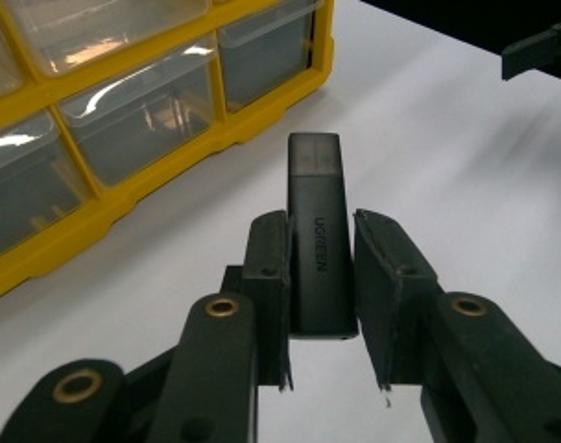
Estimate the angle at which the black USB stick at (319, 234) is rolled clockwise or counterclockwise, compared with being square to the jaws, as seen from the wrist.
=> Counterclockwise by 3 degrees.
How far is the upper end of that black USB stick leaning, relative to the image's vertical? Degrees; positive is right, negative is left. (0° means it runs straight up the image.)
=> -5
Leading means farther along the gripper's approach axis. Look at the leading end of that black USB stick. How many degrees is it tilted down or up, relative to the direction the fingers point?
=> Up by 54 degrees.
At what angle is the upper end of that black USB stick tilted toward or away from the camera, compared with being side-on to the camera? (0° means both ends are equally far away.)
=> Away by 18 degrees.
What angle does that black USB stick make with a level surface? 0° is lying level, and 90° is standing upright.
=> 19 degrees.
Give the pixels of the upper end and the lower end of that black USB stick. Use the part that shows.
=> (311, 132) and (328, 337)
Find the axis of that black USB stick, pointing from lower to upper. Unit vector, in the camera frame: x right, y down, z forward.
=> (-0.04, -0.95, 0.32)
